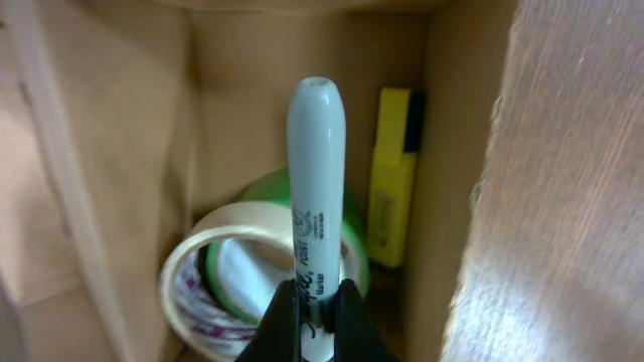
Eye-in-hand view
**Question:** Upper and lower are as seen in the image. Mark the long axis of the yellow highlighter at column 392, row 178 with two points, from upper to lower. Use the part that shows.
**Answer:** column 401, row 88 and column 384, row 266

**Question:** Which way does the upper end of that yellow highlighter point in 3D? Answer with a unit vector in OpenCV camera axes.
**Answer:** [0.01, -0.92, -0.38]

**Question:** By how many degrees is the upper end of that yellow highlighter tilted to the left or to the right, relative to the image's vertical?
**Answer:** to the right by 5°

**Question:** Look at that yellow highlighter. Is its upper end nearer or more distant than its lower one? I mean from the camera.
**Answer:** nearer

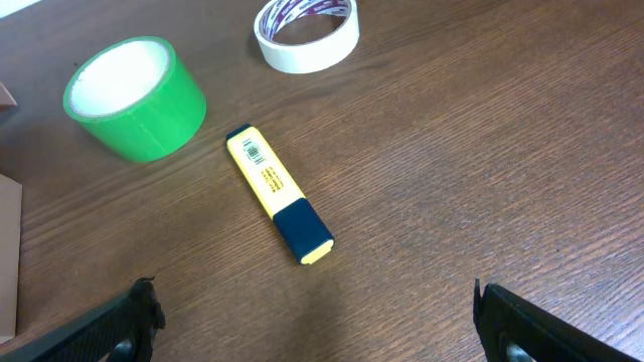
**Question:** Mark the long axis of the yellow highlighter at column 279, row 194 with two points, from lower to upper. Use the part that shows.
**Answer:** column 319, row 258 and column 238, row 129

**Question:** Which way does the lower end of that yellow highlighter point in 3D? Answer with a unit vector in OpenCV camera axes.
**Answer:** [0.52, 0.68, -0.52]

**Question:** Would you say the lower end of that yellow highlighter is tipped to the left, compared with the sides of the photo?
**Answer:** no

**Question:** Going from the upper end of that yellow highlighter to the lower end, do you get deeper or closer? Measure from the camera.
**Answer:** closer

